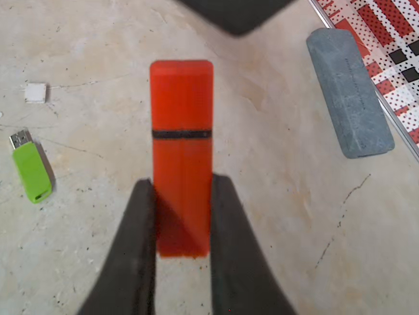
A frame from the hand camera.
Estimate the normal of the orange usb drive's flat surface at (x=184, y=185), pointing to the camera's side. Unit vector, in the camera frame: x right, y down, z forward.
[0.14, 0.56, -0.82]
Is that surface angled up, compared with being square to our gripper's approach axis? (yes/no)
yes
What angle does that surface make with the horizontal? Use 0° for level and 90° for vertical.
47°
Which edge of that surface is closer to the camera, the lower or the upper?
the upper edge
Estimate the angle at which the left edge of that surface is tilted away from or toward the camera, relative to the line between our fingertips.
toward the camera by 4°
